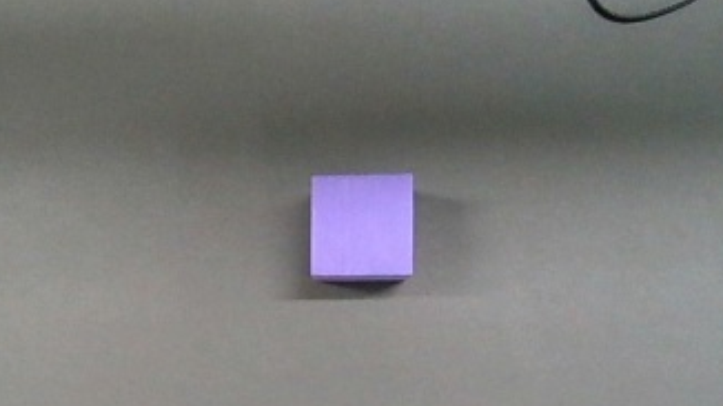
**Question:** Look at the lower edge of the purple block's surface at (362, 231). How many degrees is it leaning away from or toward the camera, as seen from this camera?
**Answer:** 6° toward the camera.

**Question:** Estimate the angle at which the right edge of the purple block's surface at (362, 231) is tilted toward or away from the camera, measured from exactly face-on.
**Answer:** 2° toward the camera.

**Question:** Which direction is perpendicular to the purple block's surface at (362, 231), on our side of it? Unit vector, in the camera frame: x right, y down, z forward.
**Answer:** [-0.03, -0.13, -0.99]

